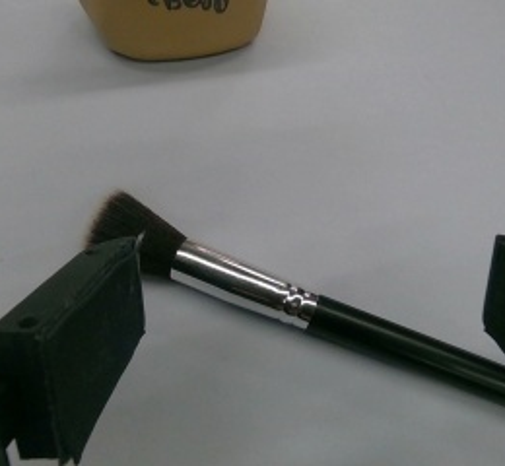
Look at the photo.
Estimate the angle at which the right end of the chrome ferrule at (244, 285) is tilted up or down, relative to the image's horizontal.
22° down
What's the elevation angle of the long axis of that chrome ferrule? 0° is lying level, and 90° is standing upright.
0°
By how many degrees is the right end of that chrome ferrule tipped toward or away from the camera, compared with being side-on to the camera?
7° toward the camera
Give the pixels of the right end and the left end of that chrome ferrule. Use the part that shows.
(313, 313) and (175, 257)
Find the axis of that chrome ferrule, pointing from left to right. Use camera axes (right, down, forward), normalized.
x=0.92, y=0.36, z=-0.15
